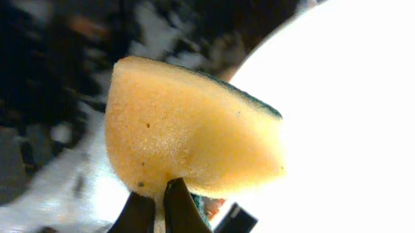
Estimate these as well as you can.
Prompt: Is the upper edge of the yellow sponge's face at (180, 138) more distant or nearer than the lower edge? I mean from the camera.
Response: nearer

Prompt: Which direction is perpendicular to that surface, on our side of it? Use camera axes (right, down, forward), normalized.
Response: [0.18, 0.12, -0.98]

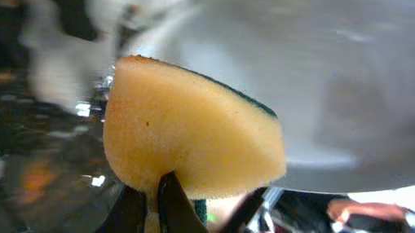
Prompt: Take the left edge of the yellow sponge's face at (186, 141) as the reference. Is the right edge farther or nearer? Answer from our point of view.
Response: farther

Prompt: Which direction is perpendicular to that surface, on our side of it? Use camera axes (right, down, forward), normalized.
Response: [0.24, 0.28, -0.93]

